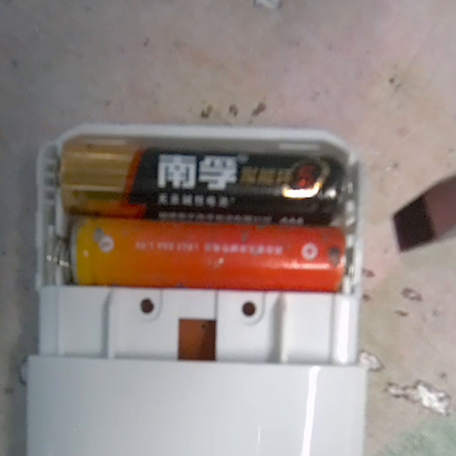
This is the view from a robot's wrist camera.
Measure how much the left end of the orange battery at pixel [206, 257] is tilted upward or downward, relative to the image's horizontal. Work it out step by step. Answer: Ends: left [69, 255]; right [346, 260]
Result: 1° up
